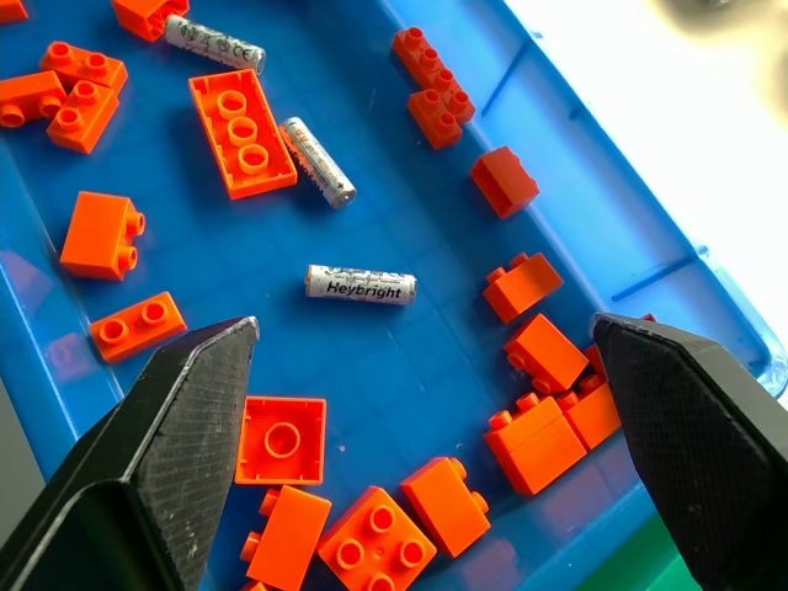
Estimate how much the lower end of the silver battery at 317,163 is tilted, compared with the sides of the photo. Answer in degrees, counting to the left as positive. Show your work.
Ends: lower 347,204; upper 286,120
Result: -36
